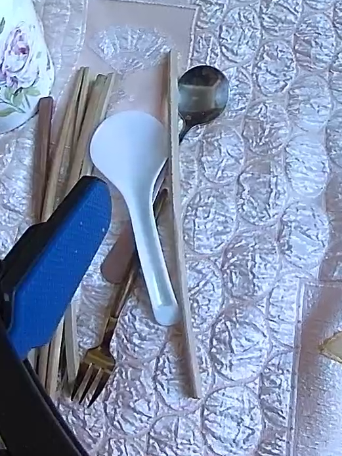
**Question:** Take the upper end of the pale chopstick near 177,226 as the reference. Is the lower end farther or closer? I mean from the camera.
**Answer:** Closer.

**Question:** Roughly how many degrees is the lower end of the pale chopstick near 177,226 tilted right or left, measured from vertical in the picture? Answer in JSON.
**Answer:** {"direction": "right", "degrees": 4}

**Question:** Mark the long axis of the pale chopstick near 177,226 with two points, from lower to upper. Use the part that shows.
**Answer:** 197,398 and 172,50

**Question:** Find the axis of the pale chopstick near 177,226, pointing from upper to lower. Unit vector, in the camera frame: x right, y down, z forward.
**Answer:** [0.04, 0.95, -0.31]

